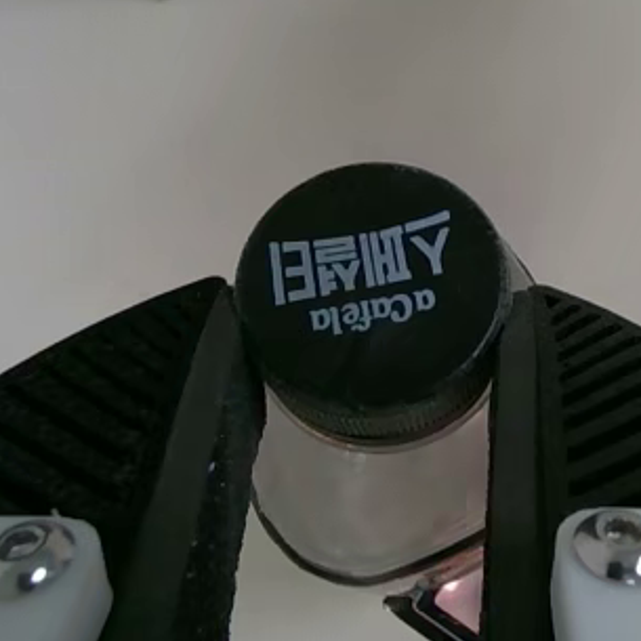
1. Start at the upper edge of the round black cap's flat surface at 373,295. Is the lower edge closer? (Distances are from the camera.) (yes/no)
yes
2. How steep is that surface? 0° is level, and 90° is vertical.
3°
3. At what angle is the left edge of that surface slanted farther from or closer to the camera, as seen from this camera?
6° farther
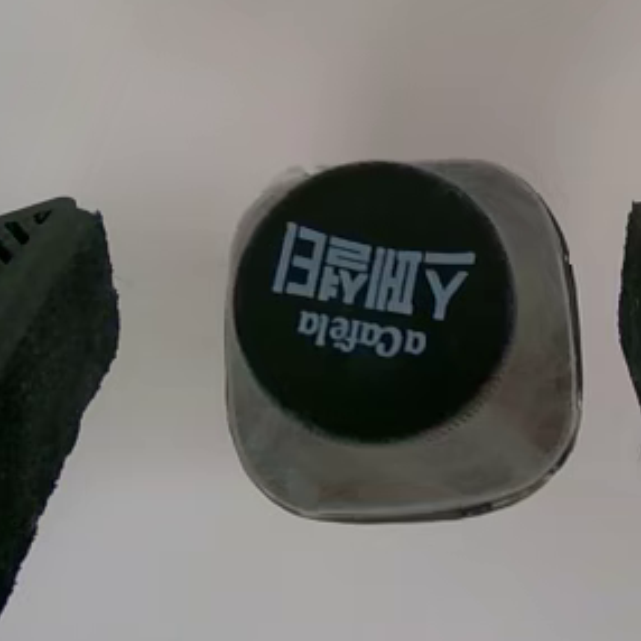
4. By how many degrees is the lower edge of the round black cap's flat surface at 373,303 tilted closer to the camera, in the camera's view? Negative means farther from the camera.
8
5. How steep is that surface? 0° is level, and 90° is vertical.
3°
